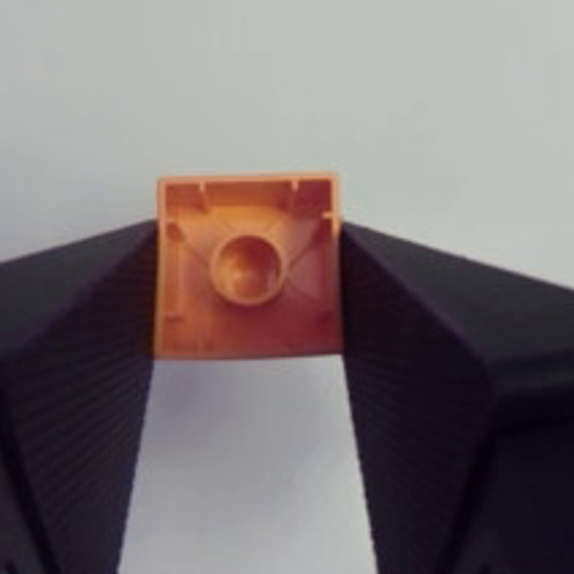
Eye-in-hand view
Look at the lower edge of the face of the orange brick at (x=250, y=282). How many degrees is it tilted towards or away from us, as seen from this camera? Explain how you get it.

Normal (right, down, forward): [0.05, -0.01, -1.00]
Result: towards by 1 degree

